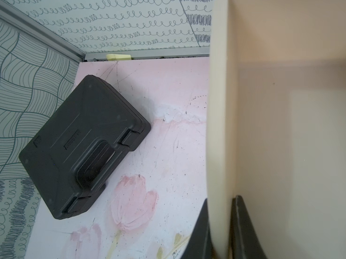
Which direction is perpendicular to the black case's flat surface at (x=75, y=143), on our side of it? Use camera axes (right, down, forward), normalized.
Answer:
(-0.44, -0.17, -0.88)
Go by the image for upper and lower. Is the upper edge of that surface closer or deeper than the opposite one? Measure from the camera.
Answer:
Deeper
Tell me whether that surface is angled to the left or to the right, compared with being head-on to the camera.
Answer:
Left
